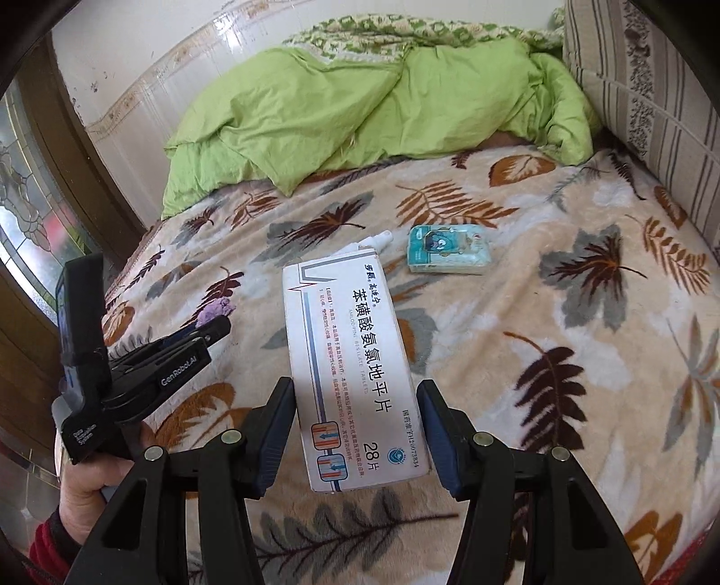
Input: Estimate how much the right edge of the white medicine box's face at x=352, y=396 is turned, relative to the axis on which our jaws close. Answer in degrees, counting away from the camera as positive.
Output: -6
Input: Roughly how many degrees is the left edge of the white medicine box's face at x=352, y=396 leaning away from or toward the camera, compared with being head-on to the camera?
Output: 7° away
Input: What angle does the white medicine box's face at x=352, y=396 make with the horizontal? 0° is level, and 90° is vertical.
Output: 19°
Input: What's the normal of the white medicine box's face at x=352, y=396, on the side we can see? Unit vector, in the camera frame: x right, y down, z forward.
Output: [-0.09, -0.45, -0.89]
